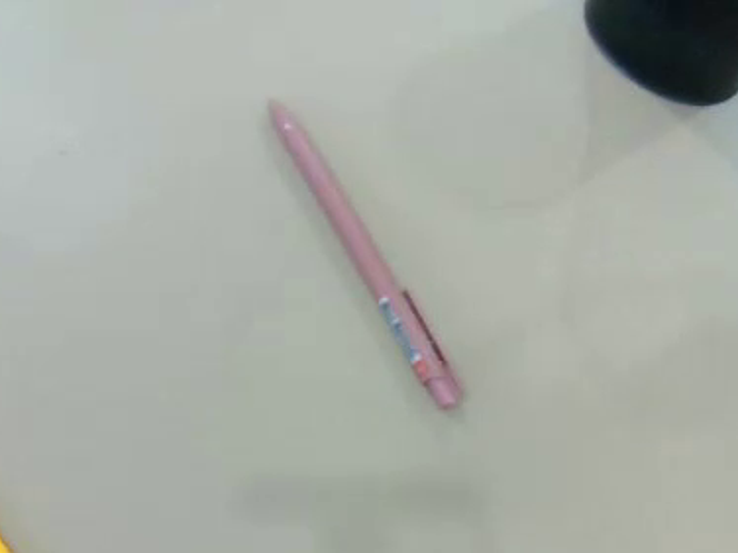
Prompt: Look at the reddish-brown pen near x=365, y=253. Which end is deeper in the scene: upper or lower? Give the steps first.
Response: Ends: upper x=271, y=103; lower x=452, y=409
Axis, lower to upper (right, down, forward): (-0.46, -0.82, 0.33)
Result: upper

